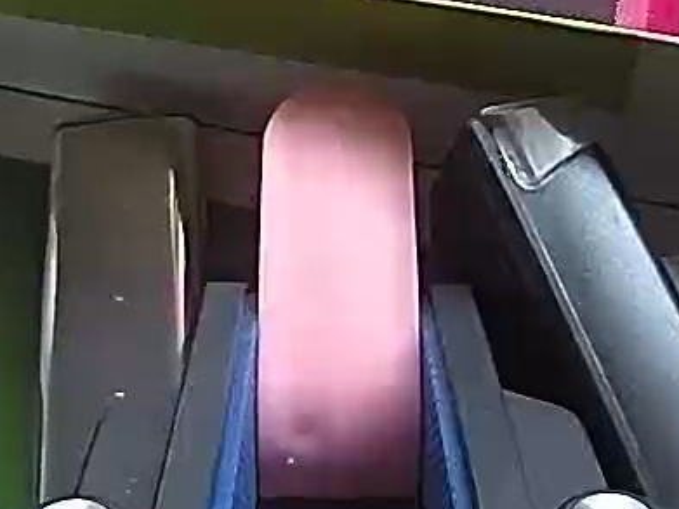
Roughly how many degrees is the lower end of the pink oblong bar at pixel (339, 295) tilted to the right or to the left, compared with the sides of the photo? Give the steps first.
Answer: Ends: lower (342, 500); upper (336, 89)
Result: 1 degree to the right
